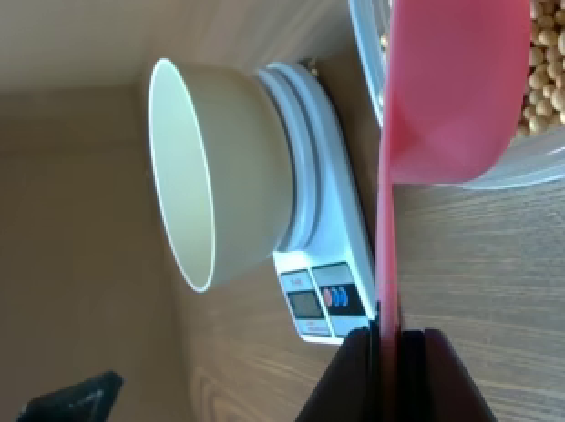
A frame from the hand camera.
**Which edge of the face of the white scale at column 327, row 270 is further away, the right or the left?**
Left.

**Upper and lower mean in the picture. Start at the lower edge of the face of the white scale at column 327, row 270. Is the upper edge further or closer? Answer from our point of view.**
Closer.

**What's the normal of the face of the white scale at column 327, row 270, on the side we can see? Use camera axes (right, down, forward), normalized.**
x=-0.89, y=0.29, z=-0.36

